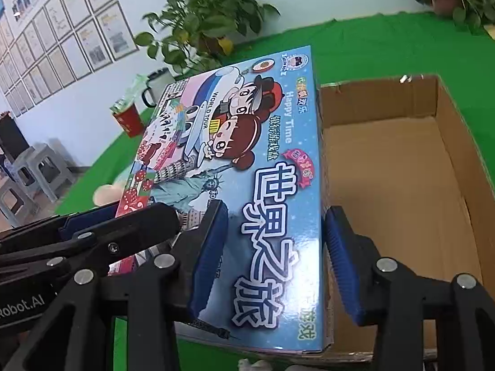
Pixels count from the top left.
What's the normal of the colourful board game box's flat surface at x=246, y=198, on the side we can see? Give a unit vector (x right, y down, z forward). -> [-0.40, -0.47, -0.79]
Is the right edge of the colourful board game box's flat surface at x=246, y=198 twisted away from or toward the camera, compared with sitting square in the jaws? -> toward
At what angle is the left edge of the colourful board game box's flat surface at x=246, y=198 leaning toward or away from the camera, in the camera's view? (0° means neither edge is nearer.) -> 26 degrees away
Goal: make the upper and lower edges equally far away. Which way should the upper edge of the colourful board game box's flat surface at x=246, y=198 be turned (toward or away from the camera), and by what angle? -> turn it 28 degrees toward the camera
